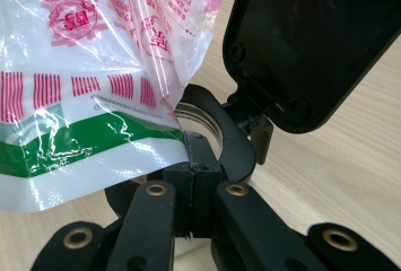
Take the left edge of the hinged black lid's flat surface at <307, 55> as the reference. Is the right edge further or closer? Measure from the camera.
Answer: Closer.
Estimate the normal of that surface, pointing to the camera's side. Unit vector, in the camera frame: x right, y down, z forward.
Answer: (-0.88, 0.18, -0.43)
